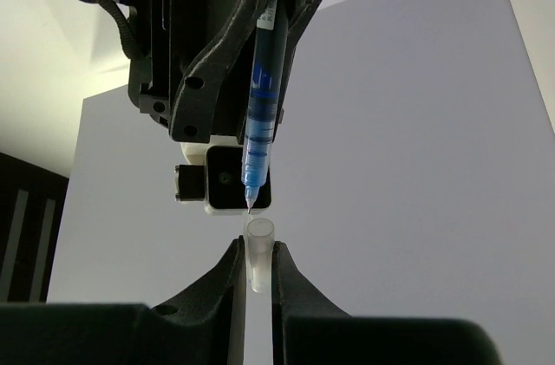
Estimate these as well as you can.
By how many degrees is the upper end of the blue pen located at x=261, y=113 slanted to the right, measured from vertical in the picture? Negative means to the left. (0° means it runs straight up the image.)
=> 7
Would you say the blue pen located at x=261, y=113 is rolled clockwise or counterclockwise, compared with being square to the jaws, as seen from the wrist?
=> CW
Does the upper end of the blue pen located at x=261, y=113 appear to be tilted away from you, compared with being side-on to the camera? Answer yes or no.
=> No
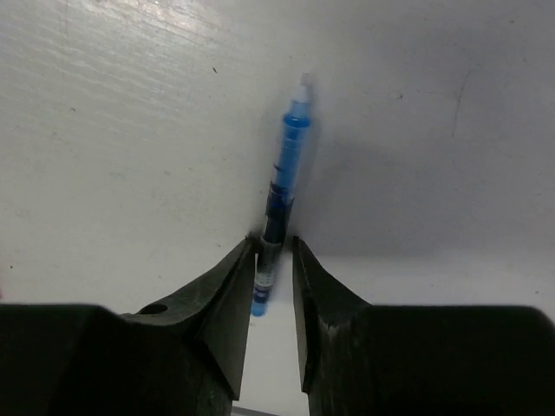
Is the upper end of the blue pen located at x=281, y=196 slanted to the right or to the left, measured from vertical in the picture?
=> Right
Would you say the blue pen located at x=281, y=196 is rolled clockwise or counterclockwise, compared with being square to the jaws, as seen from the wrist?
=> CW
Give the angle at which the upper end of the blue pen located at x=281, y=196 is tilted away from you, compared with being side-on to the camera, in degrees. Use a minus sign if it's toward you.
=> -45
